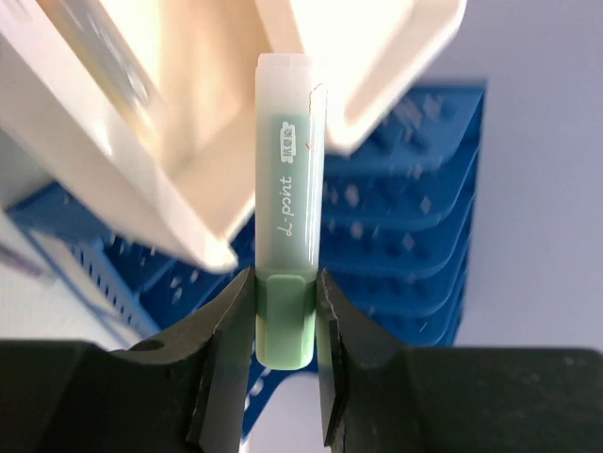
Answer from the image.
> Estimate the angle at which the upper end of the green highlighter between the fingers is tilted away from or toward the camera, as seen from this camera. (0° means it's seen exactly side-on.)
Toward by 13 degrees
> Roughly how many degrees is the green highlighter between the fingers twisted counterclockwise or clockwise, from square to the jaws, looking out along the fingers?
Clockwise by 2 degrees
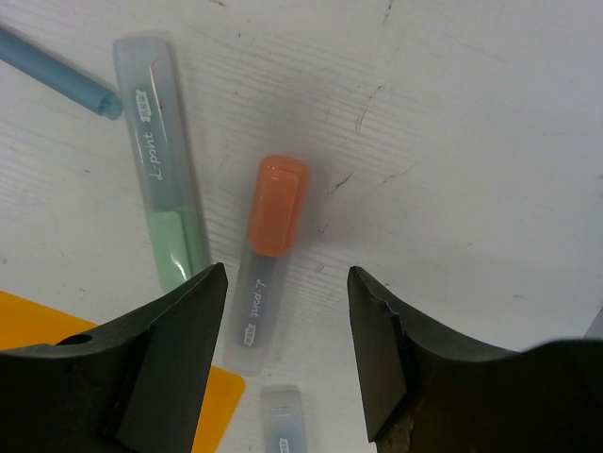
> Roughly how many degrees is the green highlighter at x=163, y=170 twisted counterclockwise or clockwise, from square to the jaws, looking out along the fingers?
Counterclockwise by 7 degrees
